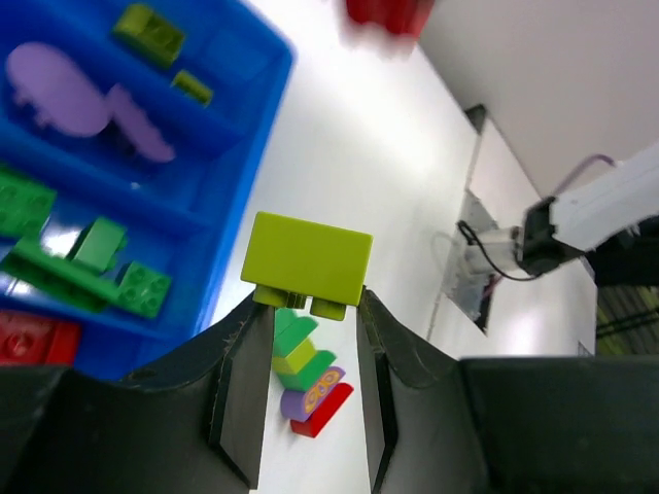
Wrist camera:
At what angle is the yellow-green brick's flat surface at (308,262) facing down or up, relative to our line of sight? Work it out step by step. Normal (right, down, forward): (-0.09, -0.05, -0.99)
Result: 0°.
